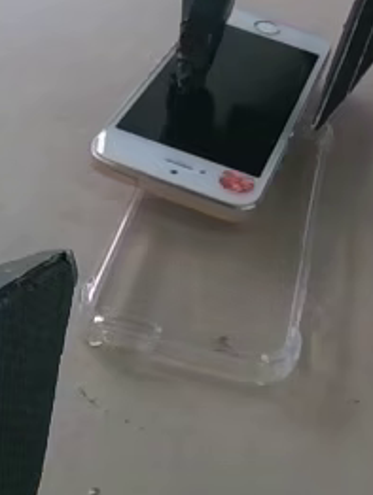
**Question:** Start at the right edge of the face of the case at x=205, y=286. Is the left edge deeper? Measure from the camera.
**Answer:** no

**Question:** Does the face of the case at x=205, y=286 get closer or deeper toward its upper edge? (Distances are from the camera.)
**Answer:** deeper

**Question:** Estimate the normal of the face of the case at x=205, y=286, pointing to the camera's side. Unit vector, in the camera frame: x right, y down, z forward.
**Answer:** [0.11, -0.71, -0.69]

